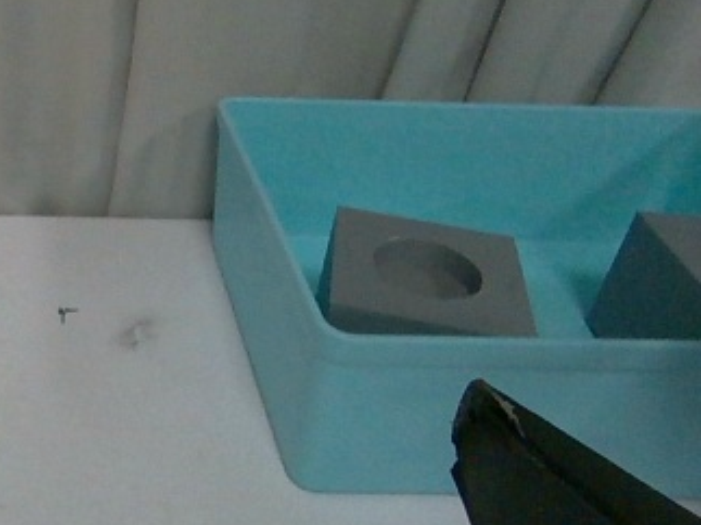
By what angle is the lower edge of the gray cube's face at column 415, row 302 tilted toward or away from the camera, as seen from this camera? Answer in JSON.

{"direction": "toward", "degrees": 53}

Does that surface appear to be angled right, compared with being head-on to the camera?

yes

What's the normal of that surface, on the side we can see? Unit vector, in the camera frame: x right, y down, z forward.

x=0.23, y=-0.79, z=-0.56

